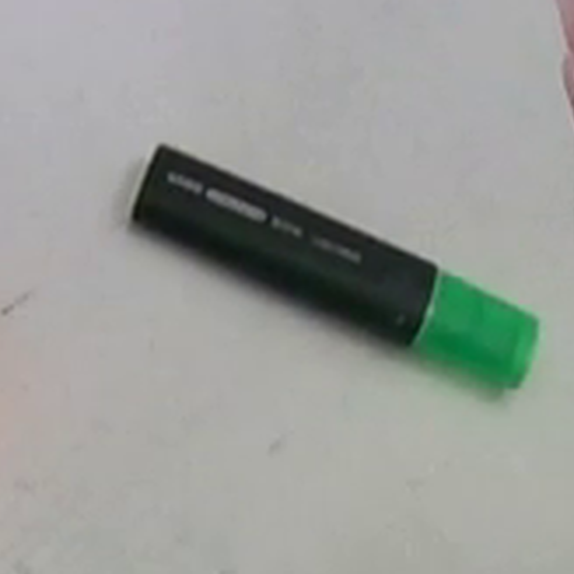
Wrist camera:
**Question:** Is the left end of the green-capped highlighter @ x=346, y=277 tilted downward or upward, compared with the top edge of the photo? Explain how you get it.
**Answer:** Ends: left x=138, y=182; right x=532, y=362
Result: up

